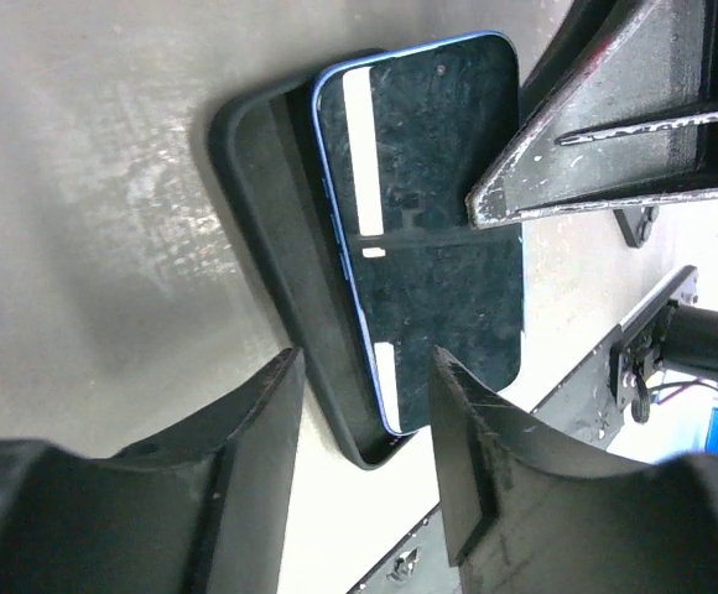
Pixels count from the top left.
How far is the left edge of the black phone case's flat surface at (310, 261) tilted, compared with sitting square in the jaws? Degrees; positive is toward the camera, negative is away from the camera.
43
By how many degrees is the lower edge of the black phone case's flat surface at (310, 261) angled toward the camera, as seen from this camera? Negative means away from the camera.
-9
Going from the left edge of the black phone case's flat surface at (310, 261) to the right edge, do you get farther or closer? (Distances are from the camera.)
Farther.
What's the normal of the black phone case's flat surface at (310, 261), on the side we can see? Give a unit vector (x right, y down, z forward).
(0.66, 0.18, -0.72)
